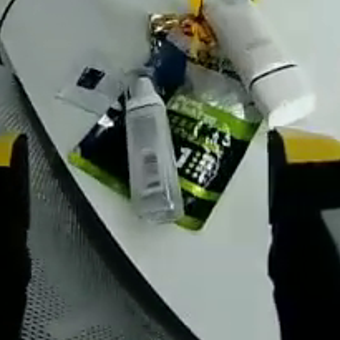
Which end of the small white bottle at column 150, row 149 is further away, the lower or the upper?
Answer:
Upper.
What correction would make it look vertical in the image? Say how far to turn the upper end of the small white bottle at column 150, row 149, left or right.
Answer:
Turn it right by 8 degrees.
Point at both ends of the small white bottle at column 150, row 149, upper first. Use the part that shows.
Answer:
column 140, row 75 and column 161, row 223
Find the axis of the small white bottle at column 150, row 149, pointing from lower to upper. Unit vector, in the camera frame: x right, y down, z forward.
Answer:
(-0.15, -0.86, 0.48)
